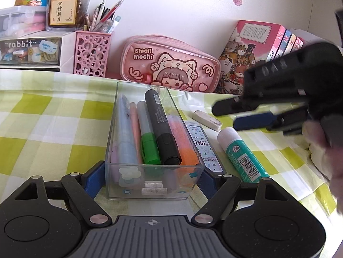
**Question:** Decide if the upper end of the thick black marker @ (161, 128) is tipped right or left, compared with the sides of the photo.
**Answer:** Left

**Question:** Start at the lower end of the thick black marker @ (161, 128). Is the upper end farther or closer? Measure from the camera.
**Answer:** Farther

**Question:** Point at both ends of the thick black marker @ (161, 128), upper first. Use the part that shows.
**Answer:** (148, 89) and (173, 167)

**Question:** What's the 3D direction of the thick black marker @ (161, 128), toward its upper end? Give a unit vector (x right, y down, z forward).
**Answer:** [-0.23, -0.59, 0.78]

